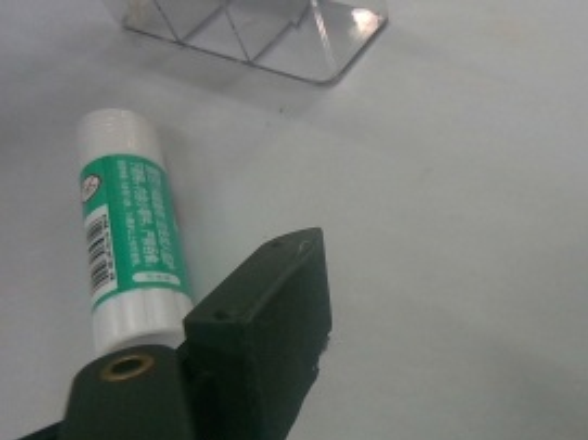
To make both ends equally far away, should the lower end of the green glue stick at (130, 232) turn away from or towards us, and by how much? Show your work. Ends: lower (145, 349); upper (115, 109)
Axis, upper to lower (right, down, forward): (0.23, 0.73, -0.64)
Result: turn it away from us by 44°
